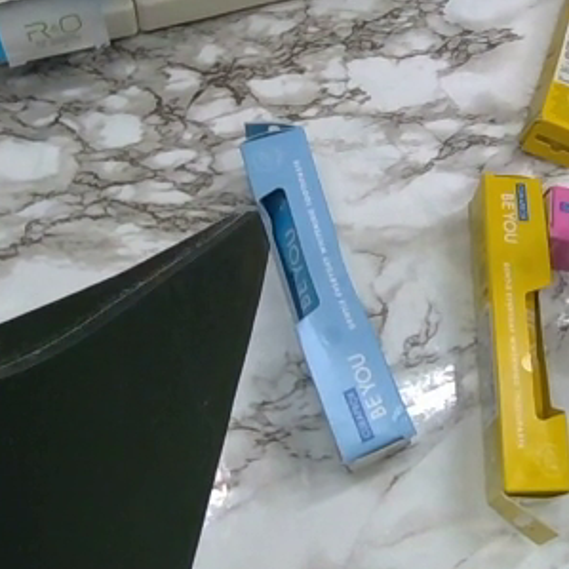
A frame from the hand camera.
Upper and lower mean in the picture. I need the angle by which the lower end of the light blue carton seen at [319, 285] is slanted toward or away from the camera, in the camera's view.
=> 20° toward
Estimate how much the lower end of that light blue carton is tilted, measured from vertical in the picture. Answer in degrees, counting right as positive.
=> 18
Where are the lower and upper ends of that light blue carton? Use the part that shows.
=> [377, 458] and [264, 119]
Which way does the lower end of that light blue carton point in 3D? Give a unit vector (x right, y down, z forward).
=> [0.29, 0.89, -0.34]
